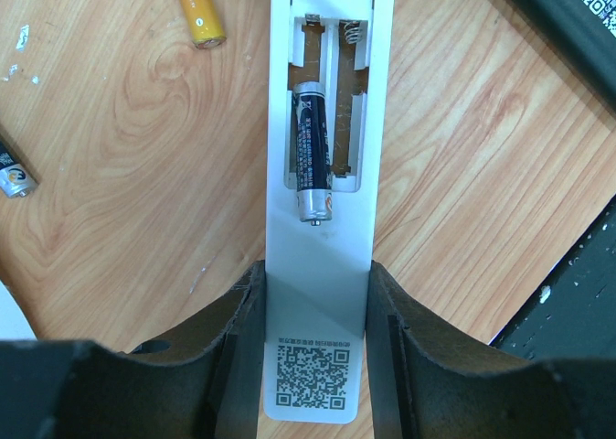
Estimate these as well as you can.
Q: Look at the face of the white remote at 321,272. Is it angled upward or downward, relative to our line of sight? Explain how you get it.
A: Normal (right, down, forward): [-0.01, 0.15, -0.99]
Result: Down
